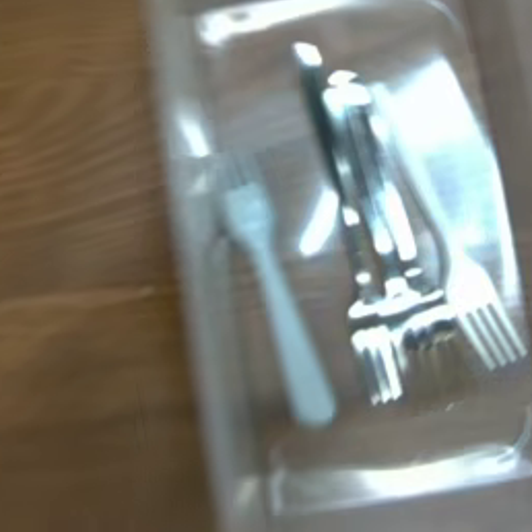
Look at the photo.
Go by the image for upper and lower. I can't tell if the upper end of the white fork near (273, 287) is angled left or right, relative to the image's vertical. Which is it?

Left.

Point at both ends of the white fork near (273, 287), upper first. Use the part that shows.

(227, 158) and (323, 425)

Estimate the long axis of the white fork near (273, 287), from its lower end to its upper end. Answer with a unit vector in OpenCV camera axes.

[-0.34, -0.94, 0.02]

